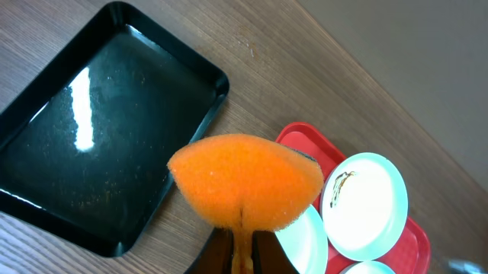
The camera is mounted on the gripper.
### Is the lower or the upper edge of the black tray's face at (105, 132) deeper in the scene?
upper

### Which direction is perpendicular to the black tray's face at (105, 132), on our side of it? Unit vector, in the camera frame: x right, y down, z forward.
(0.37, -0.15, -0.92)

